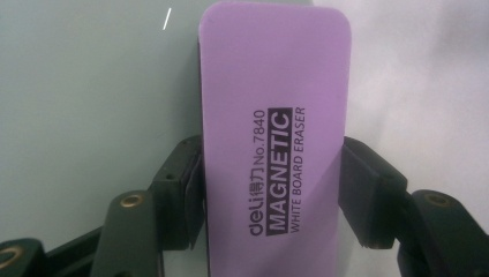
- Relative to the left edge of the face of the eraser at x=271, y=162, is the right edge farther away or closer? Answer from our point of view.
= farther away
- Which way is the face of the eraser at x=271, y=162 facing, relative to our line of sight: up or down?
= down
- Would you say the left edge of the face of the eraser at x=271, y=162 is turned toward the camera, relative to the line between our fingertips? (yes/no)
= yes
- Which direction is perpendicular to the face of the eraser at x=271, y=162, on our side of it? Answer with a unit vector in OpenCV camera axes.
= x=0.15, y=0.11, z=-0.98
